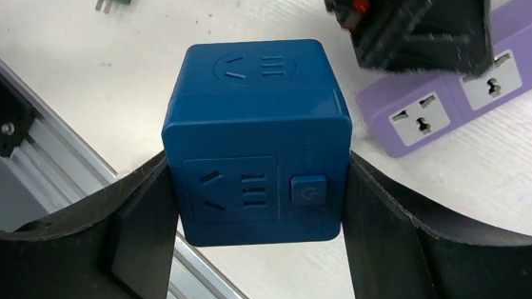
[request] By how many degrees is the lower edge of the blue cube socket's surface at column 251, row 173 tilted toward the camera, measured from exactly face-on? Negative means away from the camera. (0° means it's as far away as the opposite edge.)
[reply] -39
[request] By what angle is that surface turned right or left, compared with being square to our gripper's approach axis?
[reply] right by 2 degrees
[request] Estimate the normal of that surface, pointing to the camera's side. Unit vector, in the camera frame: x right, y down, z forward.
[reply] x=0.04, y=0.58, z=-0.81
